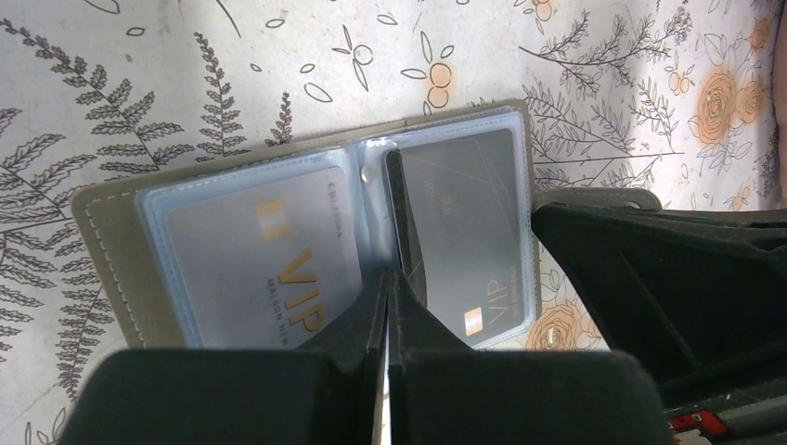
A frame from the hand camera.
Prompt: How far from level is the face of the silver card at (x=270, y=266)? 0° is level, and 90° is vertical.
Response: 1 degree

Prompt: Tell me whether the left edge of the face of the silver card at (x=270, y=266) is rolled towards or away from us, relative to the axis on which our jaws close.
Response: towards us

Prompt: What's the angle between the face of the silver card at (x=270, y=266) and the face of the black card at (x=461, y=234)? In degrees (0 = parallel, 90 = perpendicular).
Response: 2 degrees

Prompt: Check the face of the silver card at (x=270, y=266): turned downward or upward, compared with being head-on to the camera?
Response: downward

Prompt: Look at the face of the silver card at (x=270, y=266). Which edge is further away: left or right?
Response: the right edge

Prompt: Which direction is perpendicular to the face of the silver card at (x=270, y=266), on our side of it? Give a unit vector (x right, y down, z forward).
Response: [0.46, 0.18, -0.87]

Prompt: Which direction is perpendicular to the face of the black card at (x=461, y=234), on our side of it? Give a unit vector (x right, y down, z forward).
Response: [0.47, 0.16, -0.87]

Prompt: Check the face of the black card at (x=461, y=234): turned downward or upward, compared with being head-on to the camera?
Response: downward

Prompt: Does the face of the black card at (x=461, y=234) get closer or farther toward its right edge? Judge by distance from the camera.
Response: farther

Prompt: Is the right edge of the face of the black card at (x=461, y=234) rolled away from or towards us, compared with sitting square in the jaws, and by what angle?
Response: away from us by 29 degrees

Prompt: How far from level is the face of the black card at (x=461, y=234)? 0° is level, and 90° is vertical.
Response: 2 degrees

